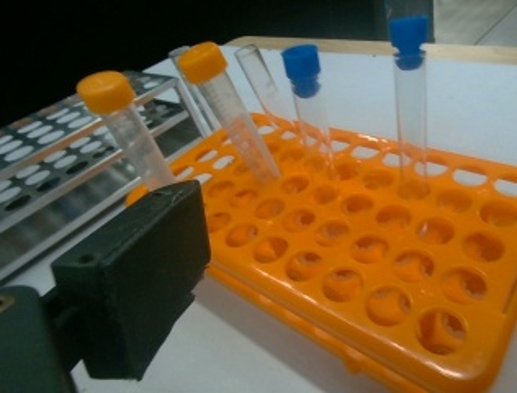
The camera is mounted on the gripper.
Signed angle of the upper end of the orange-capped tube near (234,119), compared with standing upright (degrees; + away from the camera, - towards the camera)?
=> -4
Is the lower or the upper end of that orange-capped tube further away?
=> Lower
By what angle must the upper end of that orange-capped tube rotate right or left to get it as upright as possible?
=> Turn it 6° right
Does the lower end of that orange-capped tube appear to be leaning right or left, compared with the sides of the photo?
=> Right
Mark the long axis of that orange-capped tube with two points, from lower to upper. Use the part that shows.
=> (271,181) and (192,47)
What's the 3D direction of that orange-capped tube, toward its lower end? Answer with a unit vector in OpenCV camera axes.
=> x=0.42, y=0.65, z=0.63
